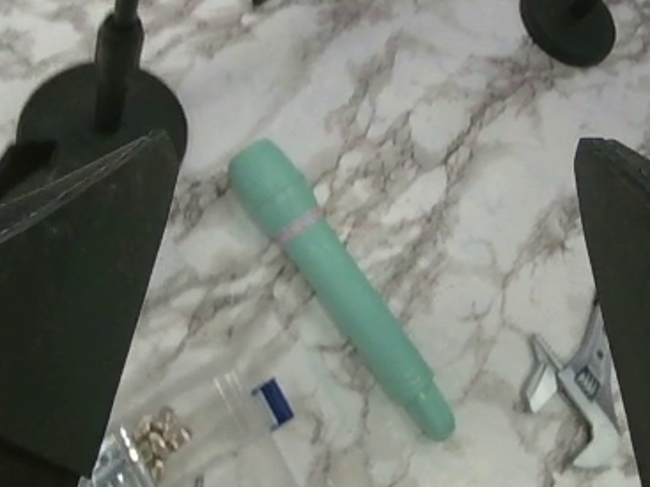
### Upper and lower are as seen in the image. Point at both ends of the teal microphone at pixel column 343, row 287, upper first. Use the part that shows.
column 246, row 148 and column 448, row 437

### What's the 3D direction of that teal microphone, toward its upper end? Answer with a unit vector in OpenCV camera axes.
x=-0.58, y=-0.81, z=-0.01

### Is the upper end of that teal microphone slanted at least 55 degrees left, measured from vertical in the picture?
No.

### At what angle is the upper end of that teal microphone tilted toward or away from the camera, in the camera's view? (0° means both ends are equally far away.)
4 degrees toward the camera.

